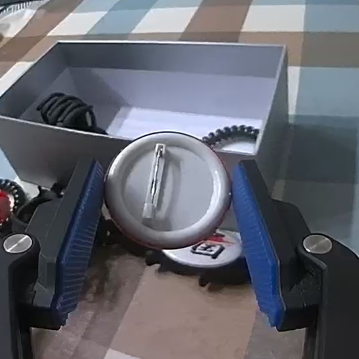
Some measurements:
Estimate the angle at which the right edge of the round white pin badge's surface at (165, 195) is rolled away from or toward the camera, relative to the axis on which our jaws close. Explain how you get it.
Normal (right, down, forward): (-0.02, -0.34, -0.94)
Line between the fingertips: (1.00, 0.00, 0.03)
Result: 3 degrees toward

